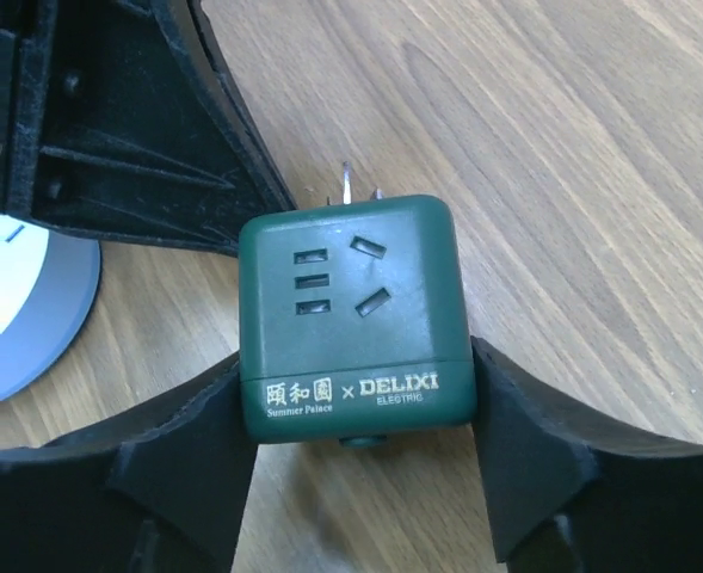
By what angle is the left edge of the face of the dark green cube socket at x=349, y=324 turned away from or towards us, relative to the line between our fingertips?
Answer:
3 deg away
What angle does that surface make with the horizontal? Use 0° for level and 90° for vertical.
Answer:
4 deg
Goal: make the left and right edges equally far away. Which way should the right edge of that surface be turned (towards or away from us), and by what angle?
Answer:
turn it 8 deg away from us
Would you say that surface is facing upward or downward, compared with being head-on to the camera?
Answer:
up
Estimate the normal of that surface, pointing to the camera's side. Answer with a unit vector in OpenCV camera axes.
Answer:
[-0.13, -0.28, -0.95]
